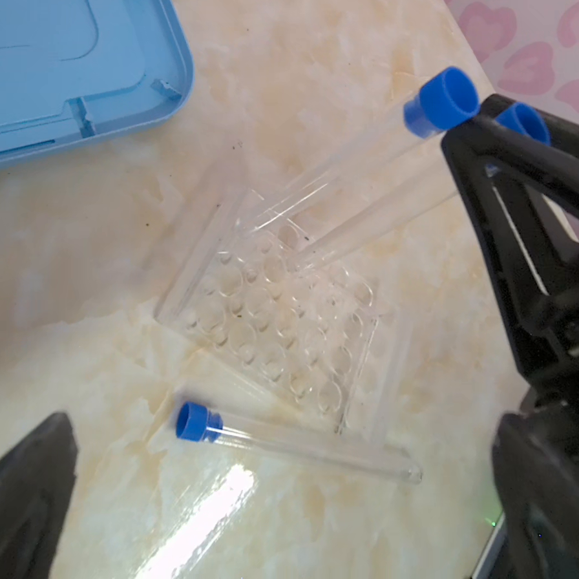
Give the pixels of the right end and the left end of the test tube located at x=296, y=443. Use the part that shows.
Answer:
x=423, y=470 and x=176, y=418
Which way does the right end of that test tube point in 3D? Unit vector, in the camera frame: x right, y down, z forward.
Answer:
[0.83, 0.28, 0.47]
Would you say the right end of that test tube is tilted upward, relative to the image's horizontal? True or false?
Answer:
False
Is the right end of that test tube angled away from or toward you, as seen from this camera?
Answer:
Away from me
